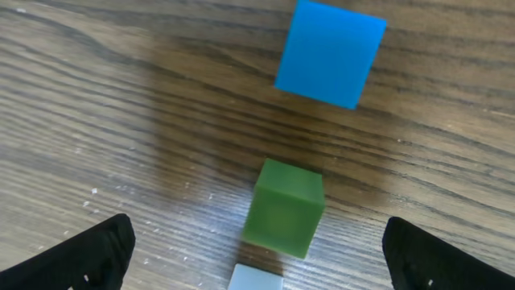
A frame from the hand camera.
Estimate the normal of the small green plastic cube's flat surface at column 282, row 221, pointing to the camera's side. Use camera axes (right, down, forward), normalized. (-0.13, 0.25, -0.96)
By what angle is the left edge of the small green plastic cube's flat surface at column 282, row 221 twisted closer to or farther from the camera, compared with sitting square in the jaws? farther by 7 degrees
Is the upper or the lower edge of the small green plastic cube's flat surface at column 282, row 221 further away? lower
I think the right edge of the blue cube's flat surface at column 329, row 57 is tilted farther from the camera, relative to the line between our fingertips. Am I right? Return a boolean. false
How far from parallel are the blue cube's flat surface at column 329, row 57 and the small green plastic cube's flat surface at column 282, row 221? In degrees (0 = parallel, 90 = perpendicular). 4 degrees
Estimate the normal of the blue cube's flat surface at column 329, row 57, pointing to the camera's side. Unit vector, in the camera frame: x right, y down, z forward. (-0.19, 0.27, -0.94)
